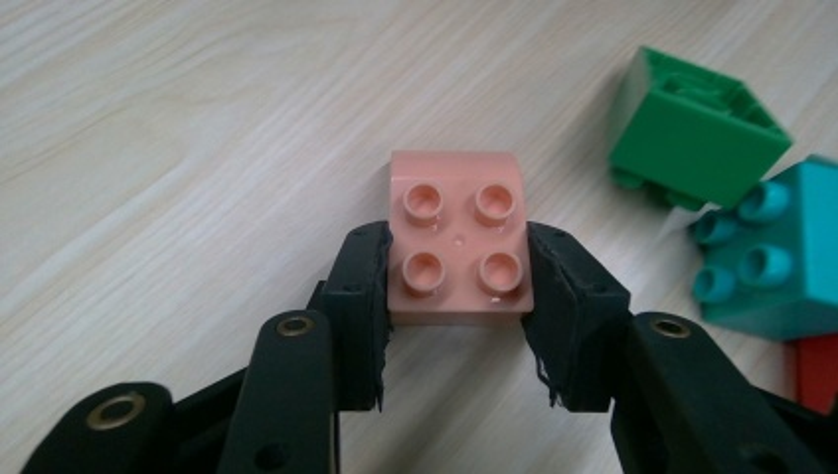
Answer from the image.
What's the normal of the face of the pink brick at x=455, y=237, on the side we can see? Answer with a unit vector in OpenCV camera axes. [-0.02, -0.38, -0.93]
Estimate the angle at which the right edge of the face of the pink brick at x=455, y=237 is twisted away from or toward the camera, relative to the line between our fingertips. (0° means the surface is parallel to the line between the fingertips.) 1 degree toward the camera.
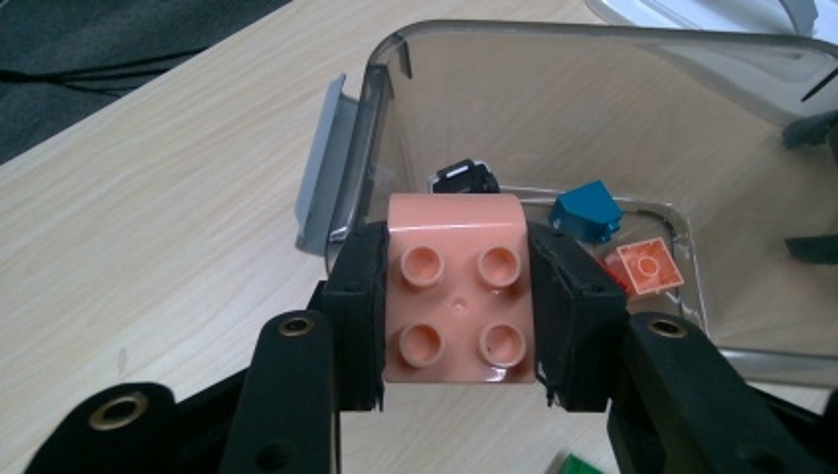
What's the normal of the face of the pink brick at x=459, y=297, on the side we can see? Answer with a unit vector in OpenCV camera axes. [0.00, -0.05, -1.00]
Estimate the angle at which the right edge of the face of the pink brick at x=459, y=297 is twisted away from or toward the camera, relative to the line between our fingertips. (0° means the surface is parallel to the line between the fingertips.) 0 degrees.
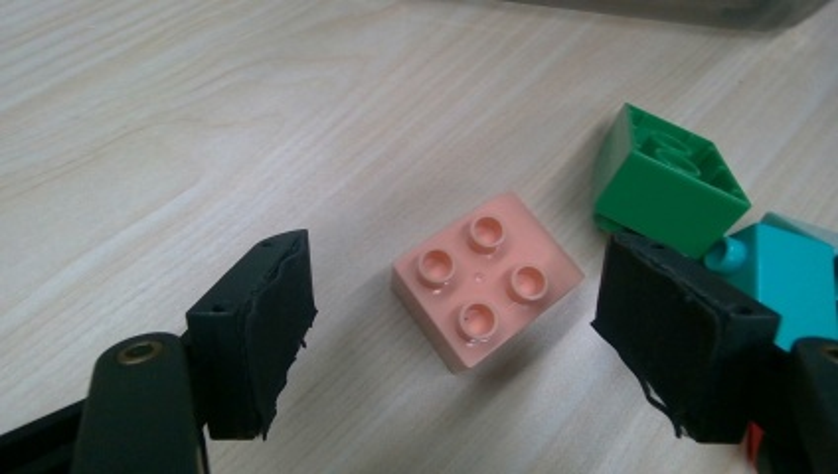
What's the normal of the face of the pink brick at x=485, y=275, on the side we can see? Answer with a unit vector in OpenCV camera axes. [0.07, -0.32, -0.95]
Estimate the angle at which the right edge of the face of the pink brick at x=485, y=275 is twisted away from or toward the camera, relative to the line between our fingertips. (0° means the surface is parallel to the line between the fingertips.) 4 degrees away from the camera.
